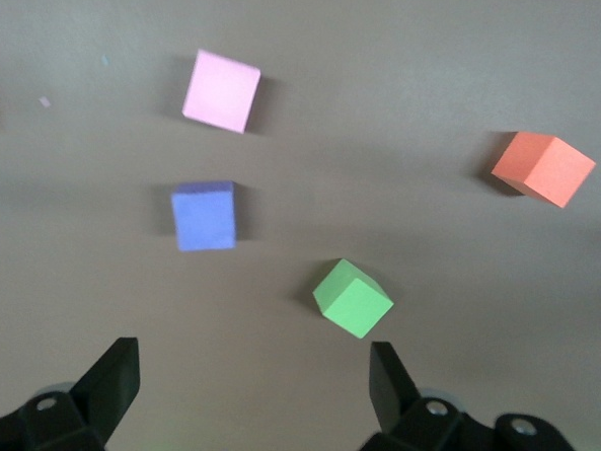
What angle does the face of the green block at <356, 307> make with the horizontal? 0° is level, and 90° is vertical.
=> 0 degrees
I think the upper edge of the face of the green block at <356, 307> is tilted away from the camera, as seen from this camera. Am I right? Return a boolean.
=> False
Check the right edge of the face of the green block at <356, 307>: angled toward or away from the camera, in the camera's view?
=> Away from the camera
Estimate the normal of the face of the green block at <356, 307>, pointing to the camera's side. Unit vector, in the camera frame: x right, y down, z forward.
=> x=0.15, y=0.30, z=-0.94
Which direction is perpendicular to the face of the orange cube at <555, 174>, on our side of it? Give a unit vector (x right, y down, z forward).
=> x=0.13, y=0.30, z=-0.95
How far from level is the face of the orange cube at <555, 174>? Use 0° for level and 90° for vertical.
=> 1 degree
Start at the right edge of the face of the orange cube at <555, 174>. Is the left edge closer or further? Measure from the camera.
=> Closer
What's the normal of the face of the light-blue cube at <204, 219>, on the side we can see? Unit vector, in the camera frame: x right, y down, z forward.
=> x=0.17, y=0.32, z=-0.93
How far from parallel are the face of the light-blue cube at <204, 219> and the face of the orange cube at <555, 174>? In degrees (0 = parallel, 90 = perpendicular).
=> 3 degrees
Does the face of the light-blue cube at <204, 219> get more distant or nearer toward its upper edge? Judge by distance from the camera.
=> Nearer
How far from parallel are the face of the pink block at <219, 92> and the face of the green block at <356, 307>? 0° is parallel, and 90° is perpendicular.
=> 1 degree
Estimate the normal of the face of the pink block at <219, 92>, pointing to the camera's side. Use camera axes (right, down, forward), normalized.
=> x=0.14, y=0.30, z=-0.94
